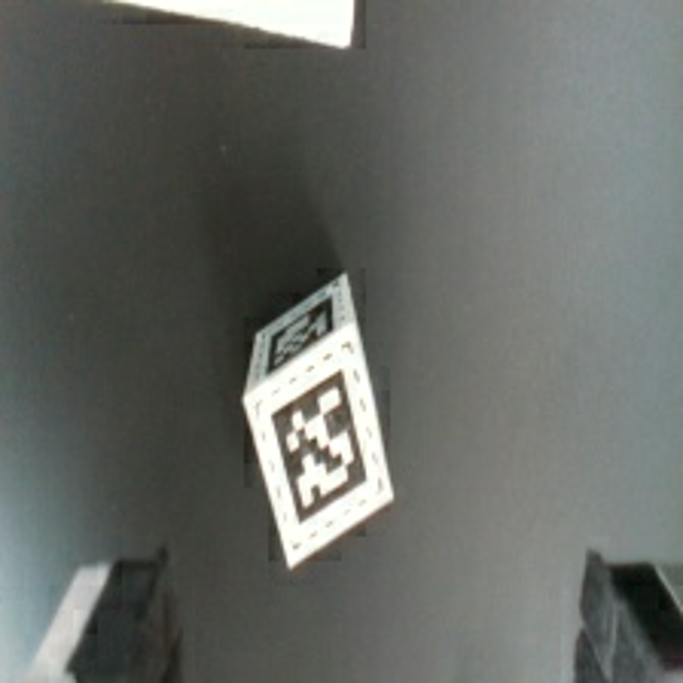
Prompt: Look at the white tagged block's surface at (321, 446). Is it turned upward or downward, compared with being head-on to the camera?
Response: down

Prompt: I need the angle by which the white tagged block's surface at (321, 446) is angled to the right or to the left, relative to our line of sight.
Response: 0 degrees

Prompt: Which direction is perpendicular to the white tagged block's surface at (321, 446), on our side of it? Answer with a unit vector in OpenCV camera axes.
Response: (0.05, 0.30, -0.95)

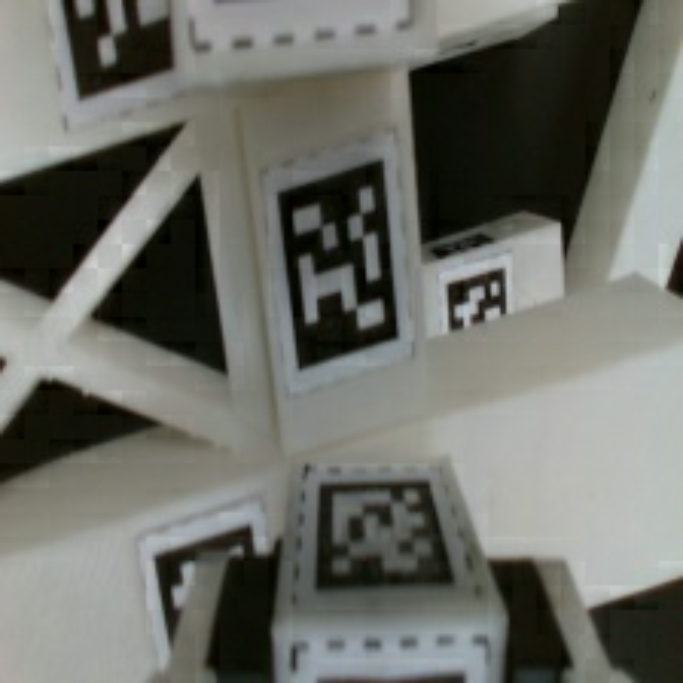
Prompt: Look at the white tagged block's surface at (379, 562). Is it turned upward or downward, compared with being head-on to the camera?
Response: up

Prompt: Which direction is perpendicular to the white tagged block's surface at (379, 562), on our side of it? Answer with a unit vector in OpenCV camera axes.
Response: (-0.02, -0.96, -0.29)

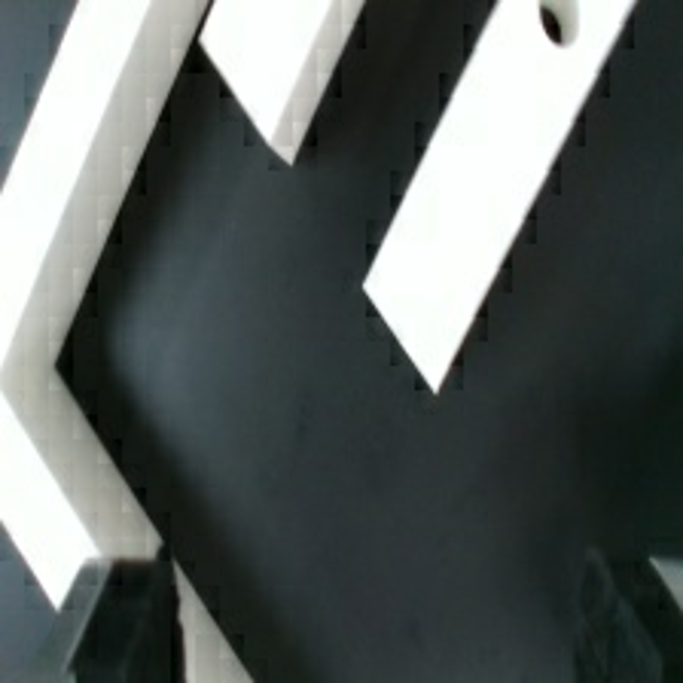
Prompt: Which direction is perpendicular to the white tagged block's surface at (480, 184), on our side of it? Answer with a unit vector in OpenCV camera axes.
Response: (-0.15, 0.05, -0.99)

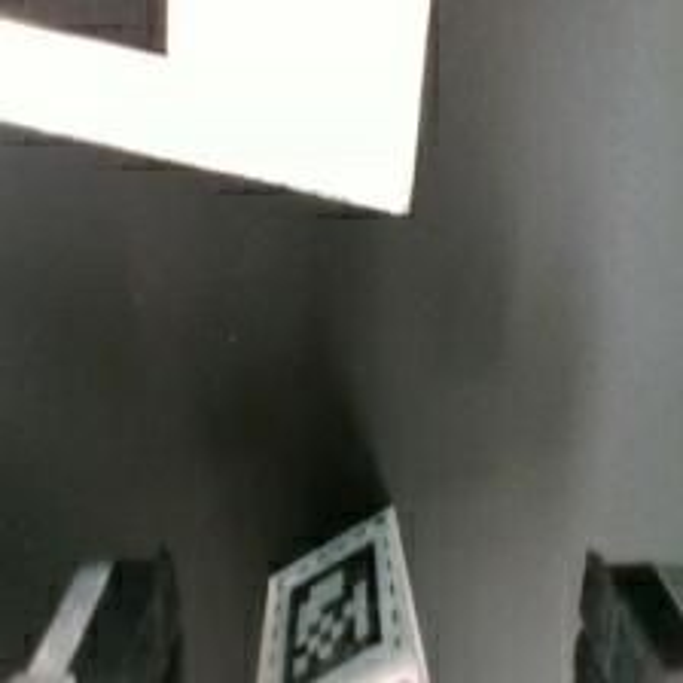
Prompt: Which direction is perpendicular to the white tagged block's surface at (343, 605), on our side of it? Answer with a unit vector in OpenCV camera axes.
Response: (-0.34, -0.90, -0.27)

